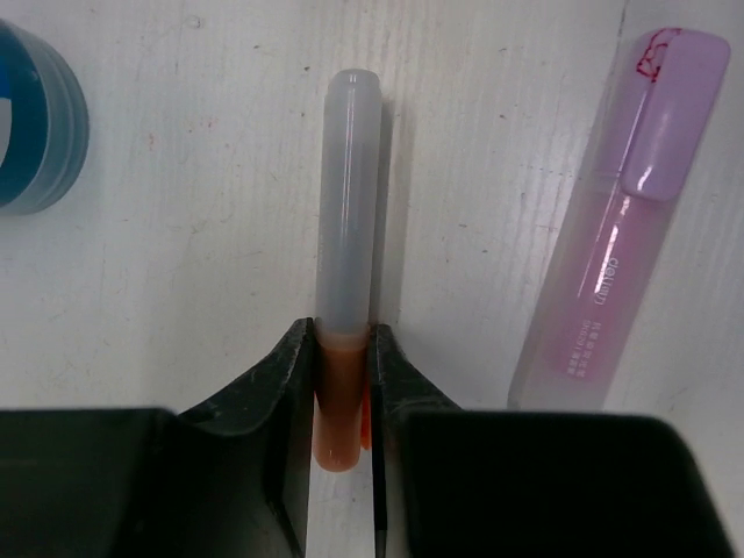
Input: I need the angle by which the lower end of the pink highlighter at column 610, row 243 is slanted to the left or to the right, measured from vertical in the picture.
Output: 20 deg left.
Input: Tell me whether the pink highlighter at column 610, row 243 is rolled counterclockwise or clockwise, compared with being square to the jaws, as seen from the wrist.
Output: CW.
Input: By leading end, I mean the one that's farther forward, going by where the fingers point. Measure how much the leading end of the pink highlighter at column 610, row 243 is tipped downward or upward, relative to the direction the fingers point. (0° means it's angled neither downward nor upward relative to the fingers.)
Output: 56 deg up.
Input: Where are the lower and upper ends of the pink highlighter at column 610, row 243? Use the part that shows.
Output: column 545, row 421 and column 688, row 29
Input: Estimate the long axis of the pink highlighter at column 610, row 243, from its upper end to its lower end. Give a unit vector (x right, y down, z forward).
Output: x=-0.20, y=0.94, z=0.28
